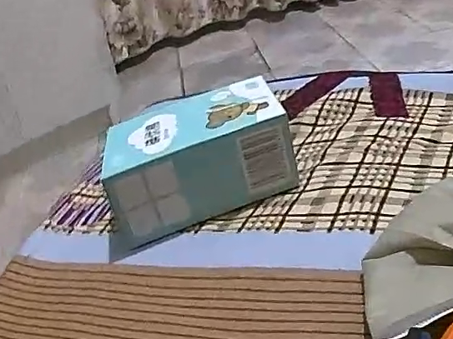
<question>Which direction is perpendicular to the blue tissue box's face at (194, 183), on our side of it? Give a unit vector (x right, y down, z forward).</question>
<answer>(0.15, 0.41, -0.90)</answer>
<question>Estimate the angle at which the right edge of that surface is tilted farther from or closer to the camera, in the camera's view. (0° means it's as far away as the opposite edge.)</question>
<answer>6 degrees farther</answer>
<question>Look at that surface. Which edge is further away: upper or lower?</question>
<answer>lower</answer>
